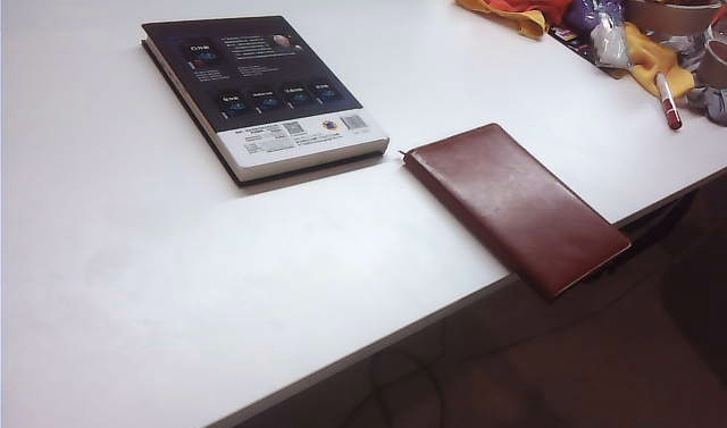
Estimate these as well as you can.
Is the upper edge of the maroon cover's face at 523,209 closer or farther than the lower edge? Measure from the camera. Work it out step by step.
Normal (right, down, forward): (0.24, -0.69, -0.68)
Result: farther

